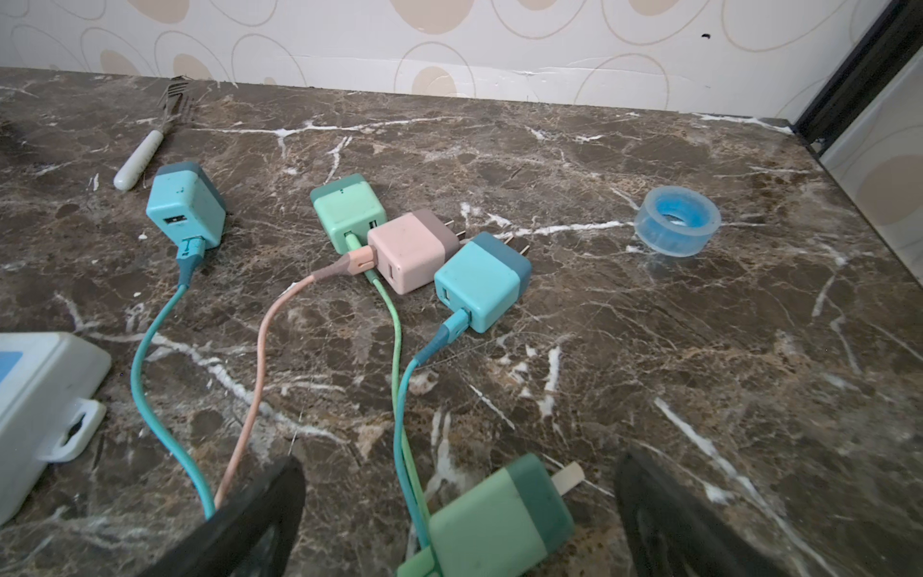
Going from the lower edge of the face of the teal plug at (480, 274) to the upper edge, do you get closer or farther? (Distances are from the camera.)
farther

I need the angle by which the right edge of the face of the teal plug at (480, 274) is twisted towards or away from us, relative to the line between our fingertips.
towards us by 2 deg

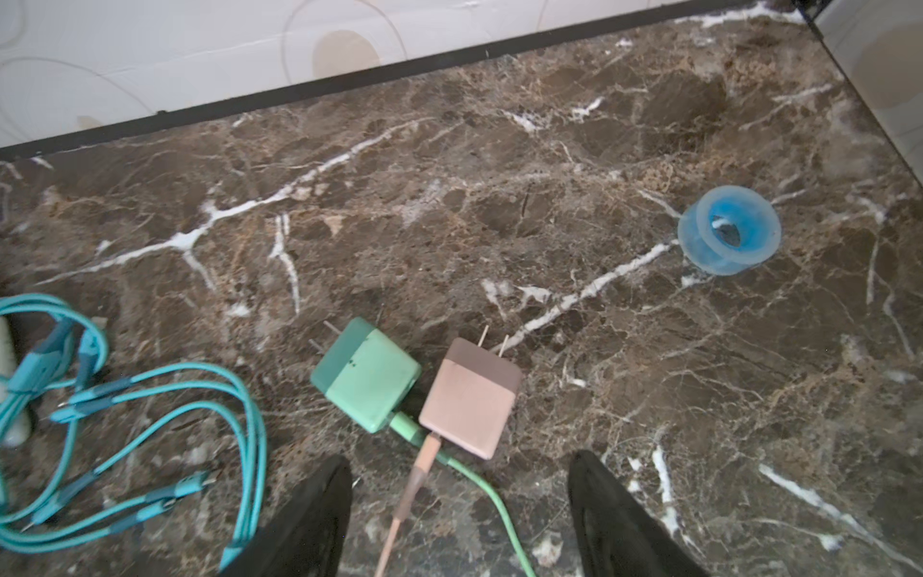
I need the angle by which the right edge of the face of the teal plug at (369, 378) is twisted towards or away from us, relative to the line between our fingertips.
away from us by 1 deg

